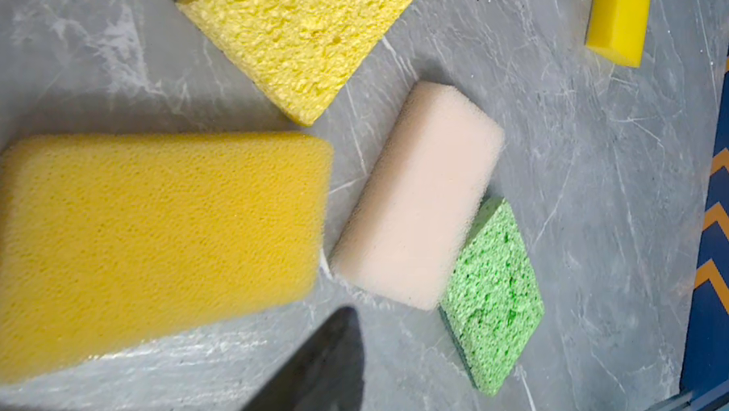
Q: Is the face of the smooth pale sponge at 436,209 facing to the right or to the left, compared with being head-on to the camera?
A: right
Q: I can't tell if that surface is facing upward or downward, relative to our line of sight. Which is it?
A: down
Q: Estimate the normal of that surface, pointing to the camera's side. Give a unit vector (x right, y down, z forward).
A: (0.58, 0.23, -0.78)
